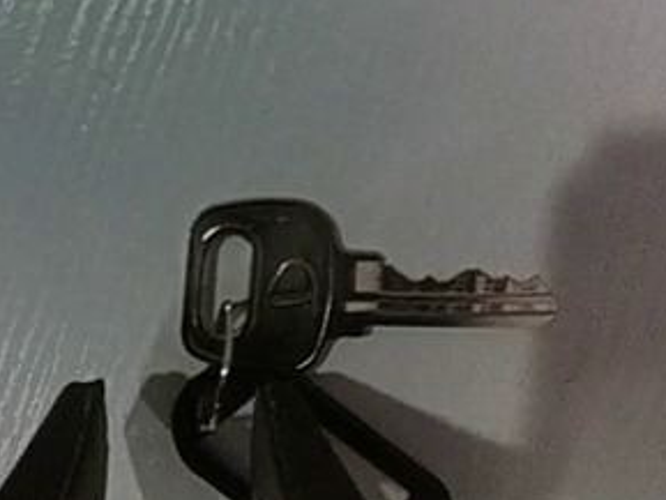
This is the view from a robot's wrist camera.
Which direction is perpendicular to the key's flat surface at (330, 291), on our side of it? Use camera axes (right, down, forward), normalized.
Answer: (0.15, 0.18, -0.97)
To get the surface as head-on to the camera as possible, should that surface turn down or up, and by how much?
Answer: Turn it up by 13°
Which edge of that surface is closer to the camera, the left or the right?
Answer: The left edge
